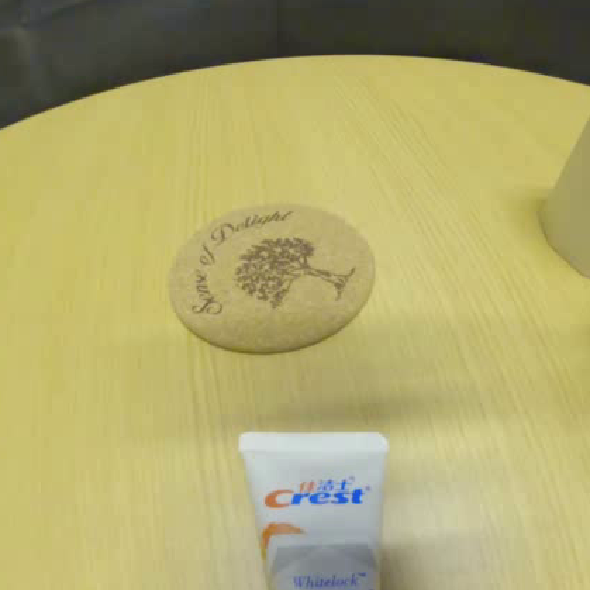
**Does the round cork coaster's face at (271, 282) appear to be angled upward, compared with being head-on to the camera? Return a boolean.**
true

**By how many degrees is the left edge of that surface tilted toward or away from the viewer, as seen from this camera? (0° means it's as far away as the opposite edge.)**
6 deg away from the viewer

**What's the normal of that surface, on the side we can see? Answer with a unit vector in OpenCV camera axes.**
x=-0.04, y=-0.57, z=-0.82

